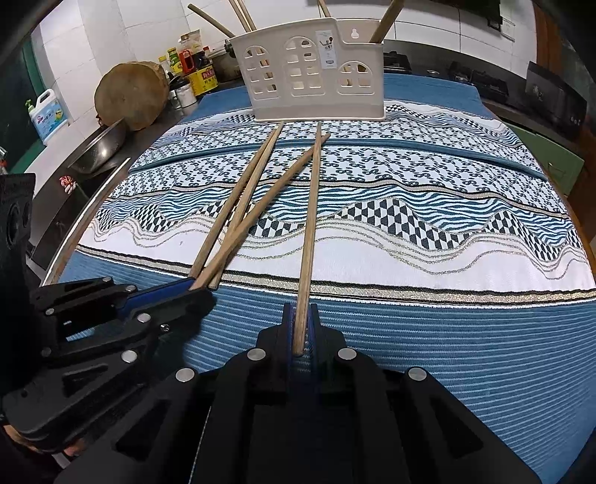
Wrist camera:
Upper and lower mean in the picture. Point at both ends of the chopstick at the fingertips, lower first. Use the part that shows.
(296, 355) and (319, 121)

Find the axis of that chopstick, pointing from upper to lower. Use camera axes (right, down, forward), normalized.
(-0.11, 0.80, -0.59)

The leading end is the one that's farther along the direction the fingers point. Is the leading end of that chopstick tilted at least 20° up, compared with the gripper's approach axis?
yes

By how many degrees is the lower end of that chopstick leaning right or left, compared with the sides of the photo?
6° left

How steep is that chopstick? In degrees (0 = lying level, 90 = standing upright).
1°

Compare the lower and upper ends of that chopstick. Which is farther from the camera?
the upper end

